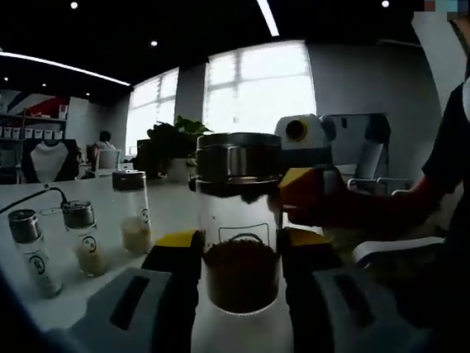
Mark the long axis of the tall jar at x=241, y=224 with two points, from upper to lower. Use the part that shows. x=237, y=133 and x=245, y=313
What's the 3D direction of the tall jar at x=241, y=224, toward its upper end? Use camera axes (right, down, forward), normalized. [-0.04, -0.99, -0.09]
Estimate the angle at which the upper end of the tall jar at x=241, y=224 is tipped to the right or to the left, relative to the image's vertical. To the left by 3 deg.
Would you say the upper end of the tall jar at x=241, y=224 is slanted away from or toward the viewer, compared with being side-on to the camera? Toward the viewer.
